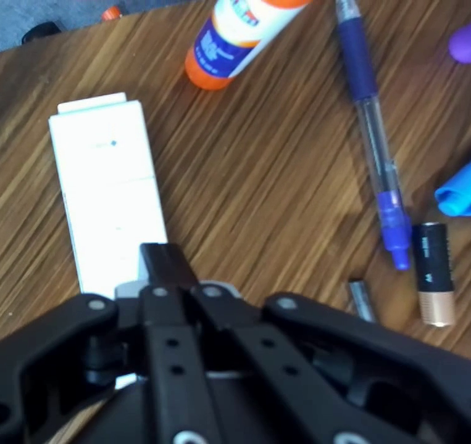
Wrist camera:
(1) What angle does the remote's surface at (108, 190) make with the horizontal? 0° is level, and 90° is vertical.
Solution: 2°
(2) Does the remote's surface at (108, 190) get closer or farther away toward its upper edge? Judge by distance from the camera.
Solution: farther away
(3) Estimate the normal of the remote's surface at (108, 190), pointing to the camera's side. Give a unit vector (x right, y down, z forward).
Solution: x=0.33, y=-0.07, z=-0.94
